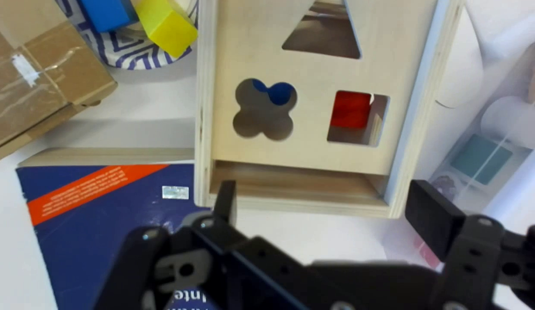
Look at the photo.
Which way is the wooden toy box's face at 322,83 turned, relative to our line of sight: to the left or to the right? right
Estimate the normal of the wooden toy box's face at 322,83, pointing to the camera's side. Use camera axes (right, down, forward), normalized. (0.07, 0.34, -0.94)
